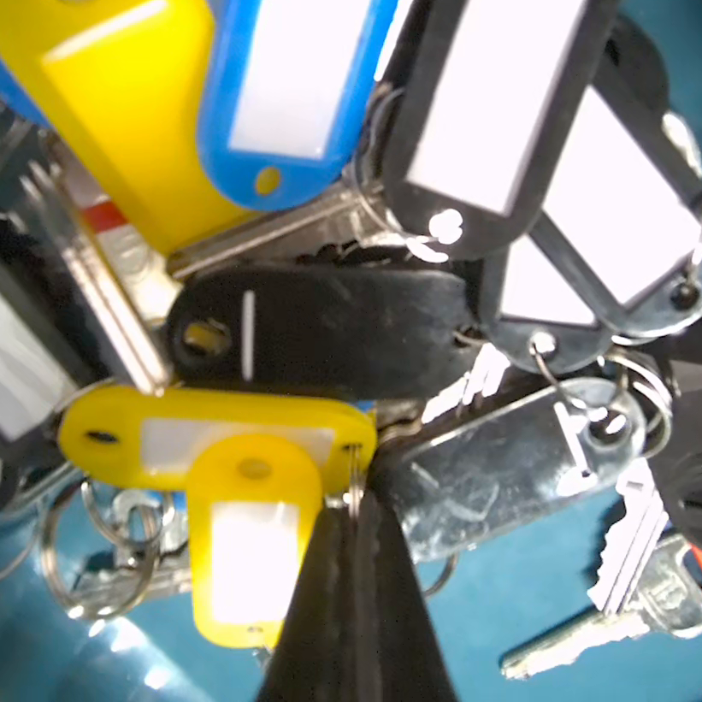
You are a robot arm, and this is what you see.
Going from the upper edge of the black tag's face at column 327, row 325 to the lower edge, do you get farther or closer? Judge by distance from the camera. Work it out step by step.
Normal (right, down, forward): (0.13, 0.52, -0.84)
Result: Farther
